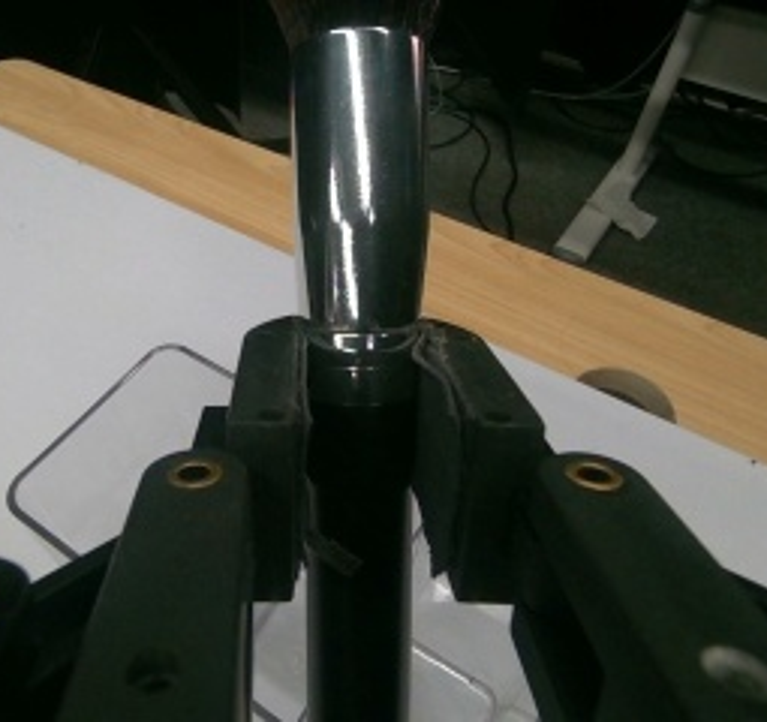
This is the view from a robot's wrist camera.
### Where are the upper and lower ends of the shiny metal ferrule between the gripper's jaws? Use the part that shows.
(x=354, y=28) and (x=366, y=347)

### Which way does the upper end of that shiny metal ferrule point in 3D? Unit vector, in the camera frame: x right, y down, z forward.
[-0.03, -0.98, -0.18]

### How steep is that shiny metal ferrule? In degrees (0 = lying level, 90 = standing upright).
49°

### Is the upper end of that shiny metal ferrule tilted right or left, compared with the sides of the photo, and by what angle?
Left by 2°

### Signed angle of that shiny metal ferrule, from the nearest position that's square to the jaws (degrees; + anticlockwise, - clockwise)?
3

